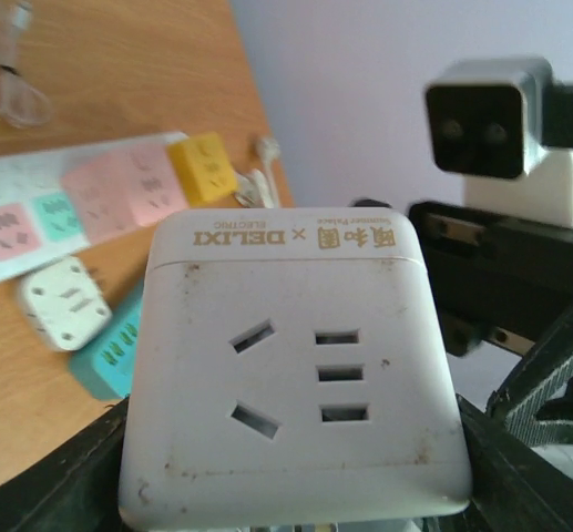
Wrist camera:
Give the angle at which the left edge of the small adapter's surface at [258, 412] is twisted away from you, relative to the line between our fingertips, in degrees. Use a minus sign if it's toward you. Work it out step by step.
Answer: Normal (right, down, forward): (0.03, -0.50, -0.86)
Line between the fingertips: (1.00, 0.01, -0.03)
Result: -3
